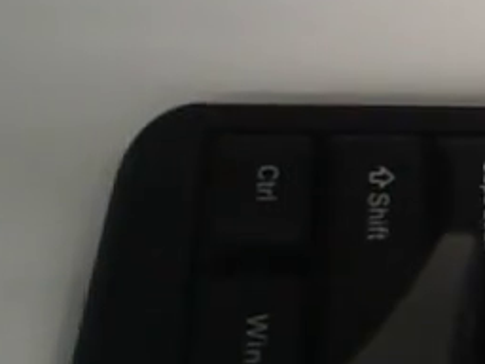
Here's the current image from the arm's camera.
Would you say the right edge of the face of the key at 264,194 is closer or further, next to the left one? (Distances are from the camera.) closer
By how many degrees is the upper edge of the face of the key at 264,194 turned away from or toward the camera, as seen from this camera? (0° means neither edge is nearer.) away by 21°
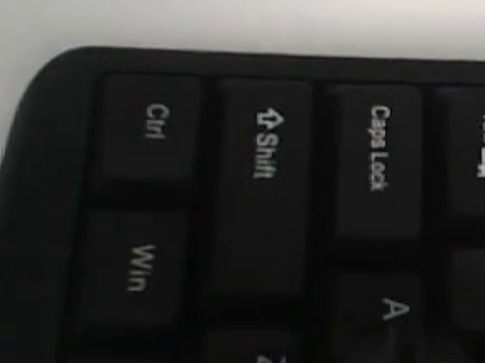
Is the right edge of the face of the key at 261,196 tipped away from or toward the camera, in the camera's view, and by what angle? toward by 6°
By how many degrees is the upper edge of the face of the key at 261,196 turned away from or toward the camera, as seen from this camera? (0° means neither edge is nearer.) away by 20°
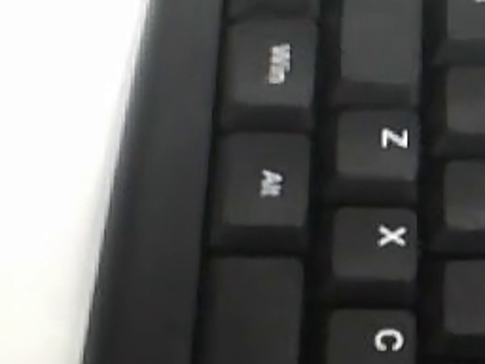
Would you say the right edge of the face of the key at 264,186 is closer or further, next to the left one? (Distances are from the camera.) closer
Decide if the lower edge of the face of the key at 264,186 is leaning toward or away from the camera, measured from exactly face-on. toward
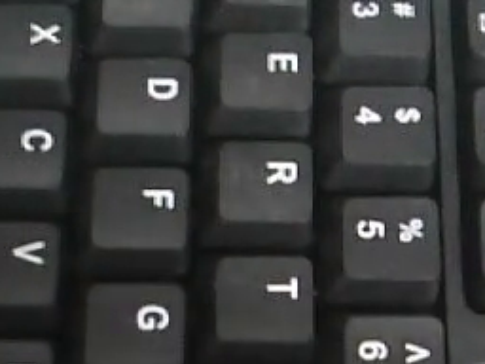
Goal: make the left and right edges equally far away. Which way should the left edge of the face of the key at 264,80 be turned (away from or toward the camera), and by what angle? turn it away from the camera by 3°
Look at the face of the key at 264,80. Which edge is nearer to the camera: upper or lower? lower
